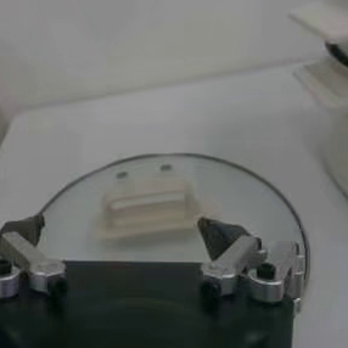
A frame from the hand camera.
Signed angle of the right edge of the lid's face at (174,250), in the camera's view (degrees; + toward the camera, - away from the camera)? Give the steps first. Normal (right, down, forward): (-0.11, -0.77, -0.63)
Result: 8
